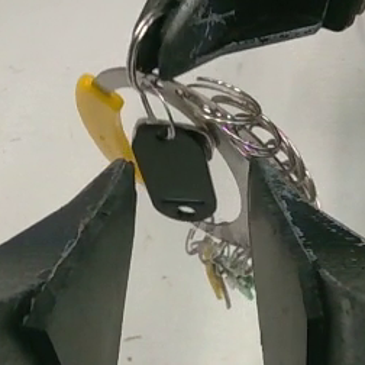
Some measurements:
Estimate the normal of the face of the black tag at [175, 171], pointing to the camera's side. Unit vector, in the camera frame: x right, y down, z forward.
[-0.04, 0.63, -0.78]
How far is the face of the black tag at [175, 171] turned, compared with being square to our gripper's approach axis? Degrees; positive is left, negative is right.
0
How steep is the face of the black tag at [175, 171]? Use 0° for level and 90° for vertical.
66 degrees
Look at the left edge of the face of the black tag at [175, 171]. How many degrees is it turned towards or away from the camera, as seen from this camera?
3 degrees away
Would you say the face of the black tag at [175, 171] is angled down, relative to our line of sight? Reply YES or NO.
YES
